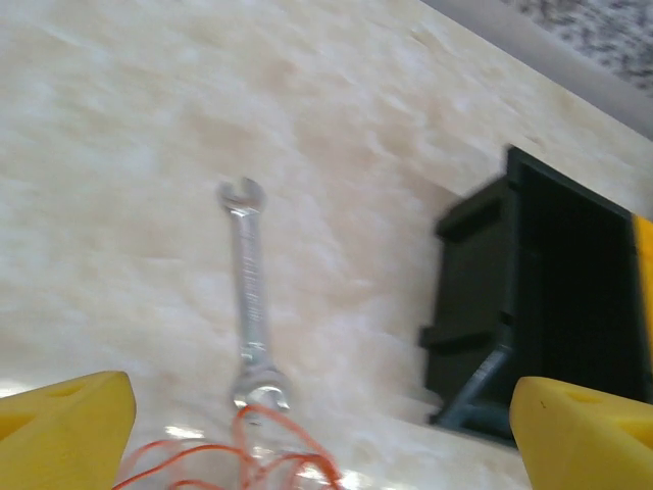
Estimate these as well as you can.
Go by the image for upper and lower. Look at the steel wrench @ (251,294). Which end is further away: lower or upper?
the upper end
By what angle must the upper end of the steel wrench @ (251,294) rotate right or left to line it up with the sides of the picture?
turn it 6° right
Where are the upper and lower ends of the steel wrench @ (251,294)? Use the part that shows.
(240,179) and (263,414)
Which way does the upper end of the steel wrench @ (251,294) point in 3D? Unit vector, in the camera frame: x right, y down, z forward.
(-0.15, -0.93, 0.32)
